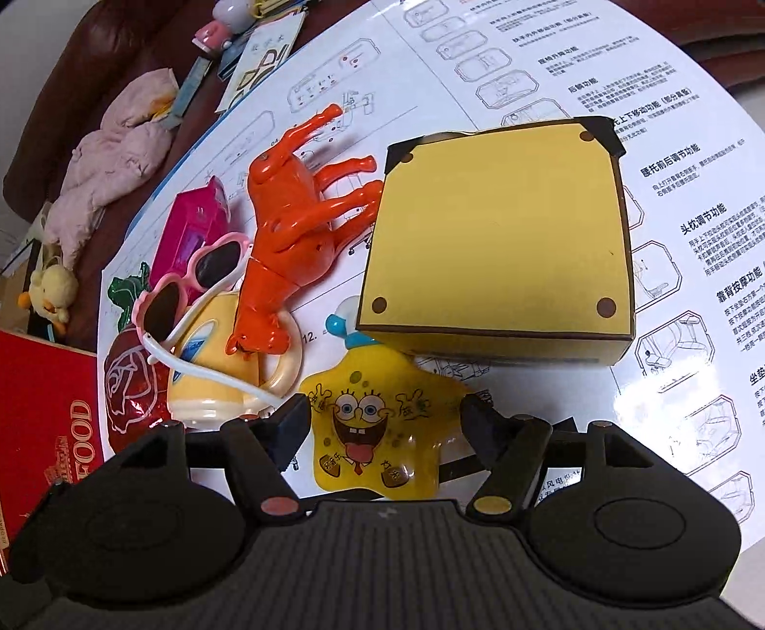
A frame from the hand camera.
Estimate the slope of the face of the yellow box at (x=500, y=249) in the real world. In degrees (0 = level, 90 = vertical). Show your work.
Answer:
Normal (right, down, forward): [-0.48, -0.29, -0.83]
Up: [-0.47, -0.22, -0.85]
Result: 4 deg.
